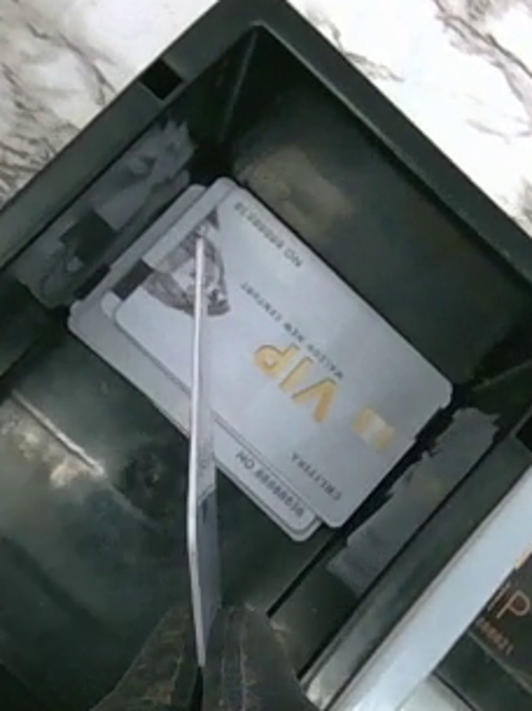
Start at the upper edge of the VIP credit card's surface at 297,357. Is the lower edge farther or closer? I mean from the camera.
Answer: Closer.
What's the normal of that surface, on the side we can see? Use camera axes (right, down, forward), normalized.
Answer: [0.19, -0.21, -0.96]
